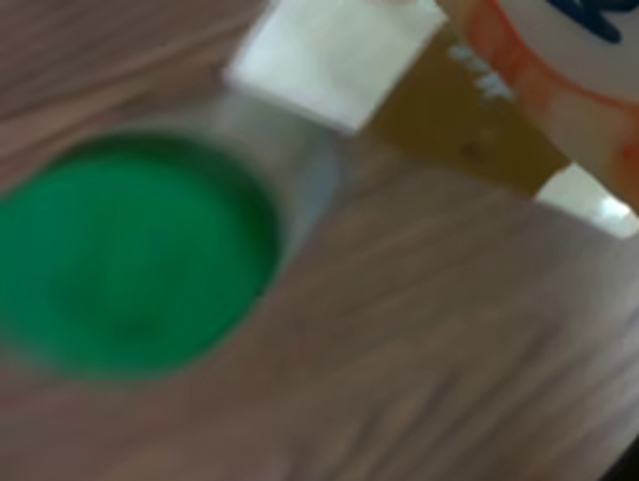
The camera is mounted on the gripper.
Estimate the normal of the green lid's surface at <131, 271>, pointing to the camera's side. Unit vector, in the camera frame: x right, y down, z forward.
x=-0.24, y=0.44, z=-0.87
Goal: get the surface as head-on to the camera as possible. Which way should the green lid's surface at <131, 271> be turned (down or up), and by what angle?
Turn it 29° up
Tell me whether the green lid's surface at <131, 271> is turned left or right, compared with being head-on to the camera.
Left
